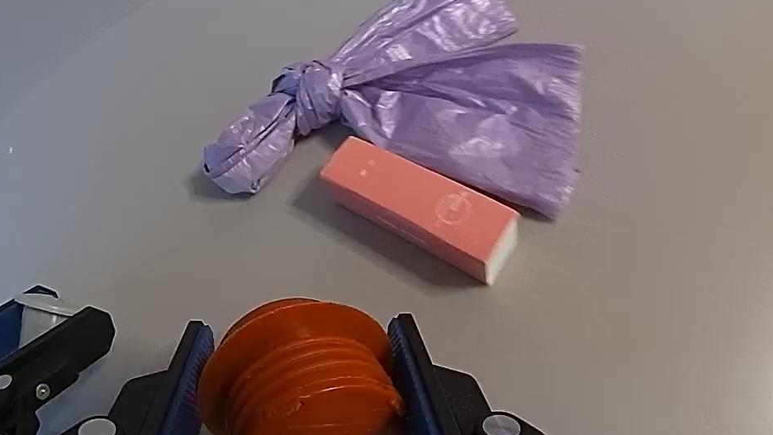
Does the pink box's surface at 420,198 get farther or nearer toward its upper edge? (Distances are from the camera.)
farther
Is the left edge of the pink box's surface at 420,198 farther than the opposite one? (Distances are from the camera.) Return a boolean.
true
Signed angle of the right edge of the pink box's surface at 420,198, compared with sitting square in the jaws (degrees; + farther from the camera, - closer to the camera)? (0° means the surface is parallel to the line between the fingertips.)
-21
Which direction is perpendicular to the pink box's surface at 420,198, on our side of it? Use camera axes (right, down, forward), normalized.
(-0.21, -0.46, -0.86)
